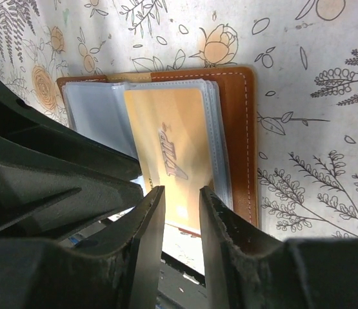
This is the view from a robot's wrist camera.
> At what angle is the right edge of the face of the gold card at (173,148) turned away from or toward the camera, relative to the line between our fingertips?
35 deg toward the camera.
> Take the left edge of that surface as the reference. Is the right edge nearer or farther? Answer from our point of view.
Nearer.
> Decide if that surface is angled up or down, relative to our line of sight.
Down.
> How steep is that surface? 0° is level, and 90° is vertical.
3 deg.
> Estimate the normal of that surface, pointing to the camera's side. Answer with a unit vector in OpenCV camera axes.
[-0.59, 0.37, -0.72]
